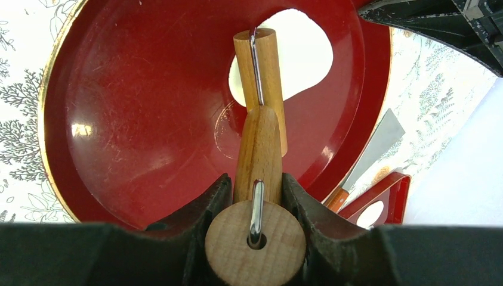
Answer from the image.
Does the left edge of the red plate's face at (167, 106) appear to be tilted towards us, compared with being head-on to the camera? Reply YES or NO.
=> YES
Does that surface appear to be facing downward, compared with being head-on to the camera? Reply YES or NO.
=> YES
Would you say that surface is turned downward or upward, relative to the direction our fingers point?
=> Up
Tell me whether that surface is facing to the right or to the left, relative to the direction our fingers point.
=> Right
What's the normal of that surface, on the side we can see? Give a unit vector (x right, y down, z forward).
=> x=0.46, y=0.51, z=-0.73
